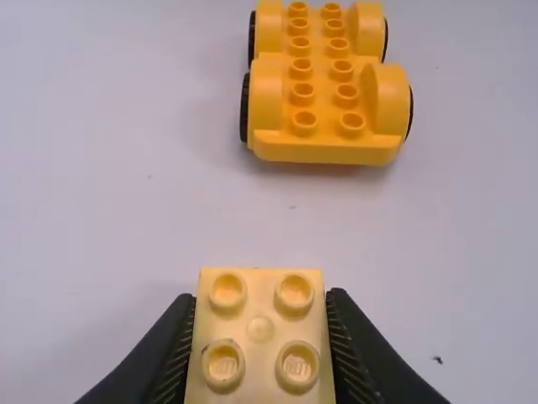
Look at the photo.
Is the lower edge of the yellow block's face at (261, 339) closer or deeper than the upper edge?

closer

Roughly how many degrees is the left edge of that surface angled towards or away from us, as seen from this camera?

1 degree towards us

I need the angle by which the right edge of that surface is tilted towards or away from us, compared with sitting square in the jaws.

1 degree away from us

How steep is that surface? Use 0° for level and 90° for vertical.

1 degree

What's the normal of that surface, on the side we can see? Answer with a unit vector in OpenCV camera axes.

x=0.03, y=-0.59, z=-0.81

